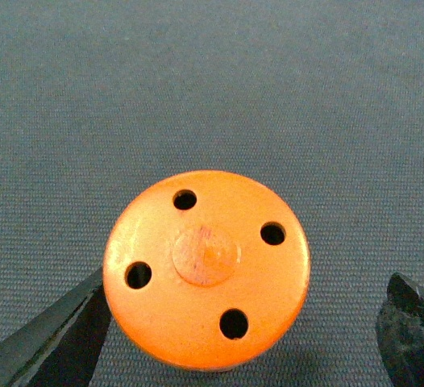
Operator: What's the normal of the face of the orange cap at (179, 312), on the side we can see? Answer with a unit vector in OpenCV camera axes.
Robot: [-0.04, -0.42, -0.91]
